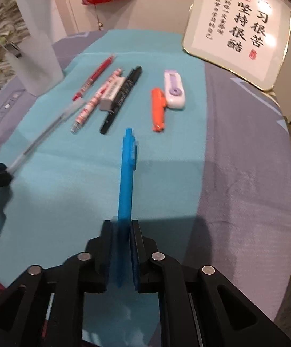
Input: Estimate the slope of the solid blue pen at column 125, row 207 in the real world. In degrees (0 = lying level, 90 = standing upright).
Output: 4°
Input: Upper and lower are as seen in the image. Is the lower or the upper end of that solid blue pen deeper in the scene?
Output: Upper
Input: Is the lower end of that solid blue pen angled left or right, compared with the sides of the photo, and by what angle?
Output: Left by 4°
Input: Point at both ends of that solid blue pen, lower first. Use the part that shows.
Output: column 118, row 286 and column 131, row 128
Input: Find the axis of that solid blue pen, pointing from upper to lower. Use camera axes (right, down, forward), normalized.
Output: x=-0.03, y=0.94, z=-0.35
